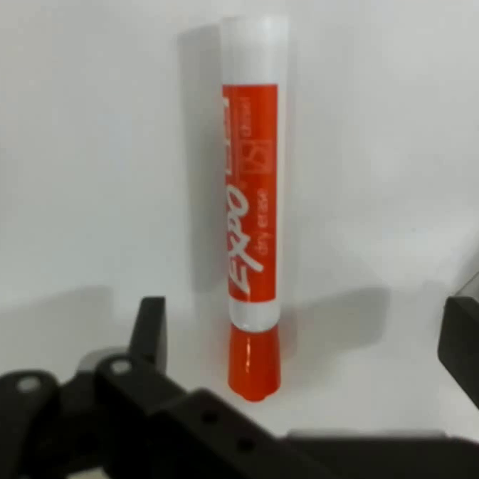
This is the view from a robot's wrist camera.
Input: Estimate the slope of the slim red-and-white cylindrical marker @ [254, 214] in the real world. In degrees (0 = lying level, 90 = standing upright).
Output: 0 degrees
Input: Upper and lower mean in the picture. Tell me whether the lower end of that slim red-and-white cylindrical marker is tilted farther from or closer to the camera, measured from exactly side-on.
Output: farther
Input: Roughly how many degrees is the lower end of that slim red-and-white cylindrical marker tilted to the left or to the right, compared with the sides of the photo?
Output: 0 degrees
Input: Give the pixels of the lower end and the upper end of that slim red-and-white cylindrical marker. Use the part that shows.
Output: [253, 400] and [255, 16]
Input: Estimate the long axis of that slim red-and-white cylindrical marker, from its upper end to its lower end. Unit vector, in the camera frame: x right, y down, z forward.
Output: (0.01, 0.94, 0.34)
